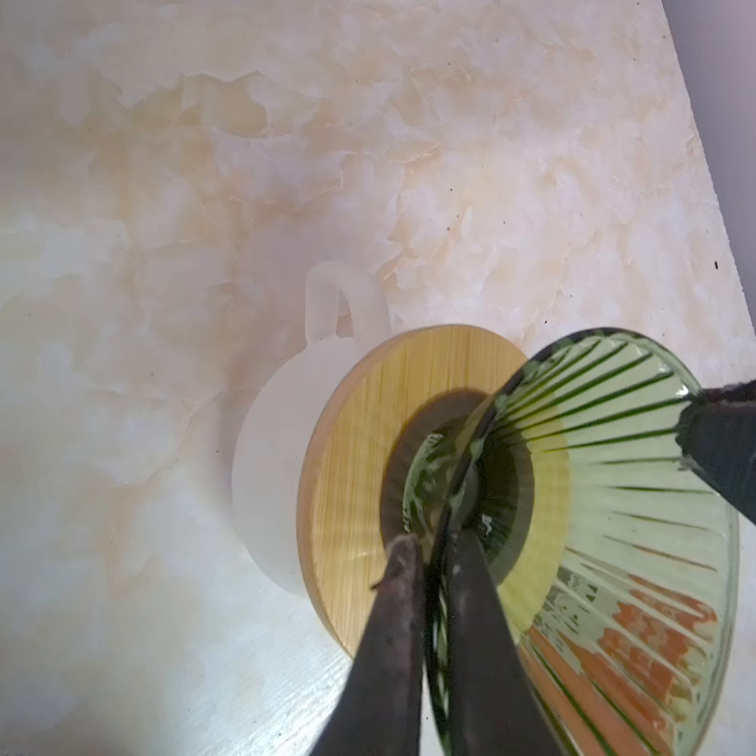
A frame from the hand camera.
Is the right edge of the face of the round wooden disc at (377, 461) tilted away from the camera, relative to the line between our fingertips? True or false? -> True
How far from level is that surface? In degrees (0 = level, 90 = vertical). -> 1°
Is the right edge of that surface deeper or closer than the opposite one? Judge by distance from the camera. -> Deeper
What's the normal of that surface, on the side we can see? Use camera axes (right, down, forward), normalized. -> [0.49, 0.02, -0.87]
